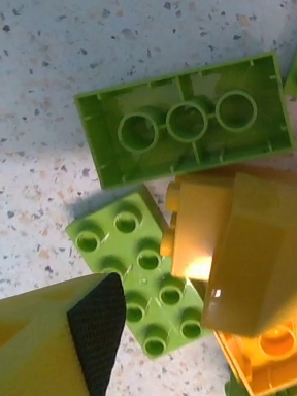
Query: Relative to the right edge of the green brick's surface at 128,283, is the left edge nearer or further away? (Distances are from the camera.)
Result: further away
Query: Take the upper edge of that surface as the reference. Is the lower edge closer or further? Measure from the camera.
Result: further
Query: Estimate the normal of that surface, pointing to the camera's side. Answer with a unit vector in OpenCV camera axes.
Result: x=-0.21, y=0.30, z=-0.93
